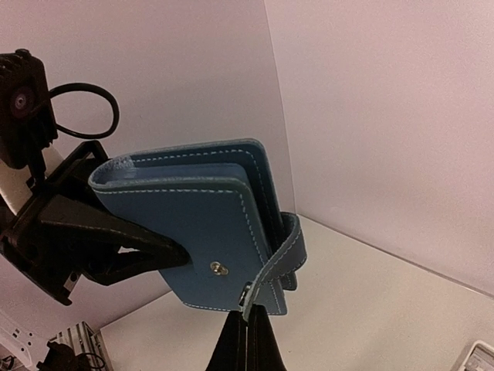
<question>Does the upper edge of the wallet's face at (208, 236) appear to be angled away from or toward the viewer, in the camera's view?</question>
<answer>Toward the viewer</answer>
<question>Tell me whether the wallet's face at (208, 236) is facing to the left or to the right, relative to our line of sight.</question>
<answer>To the left</answer>
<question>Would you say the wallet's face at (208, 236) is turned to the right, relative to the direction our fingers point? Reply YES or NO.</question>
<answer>NO</answer>
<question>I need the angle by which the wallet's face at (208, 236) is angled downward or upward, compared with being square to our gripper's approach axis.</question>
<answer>14 degrees downward</answer>
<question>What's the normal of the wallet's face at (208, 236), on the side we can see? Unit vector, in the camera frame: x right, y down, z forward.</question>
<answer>[-0.24, 0.62, -0.75]</answer>
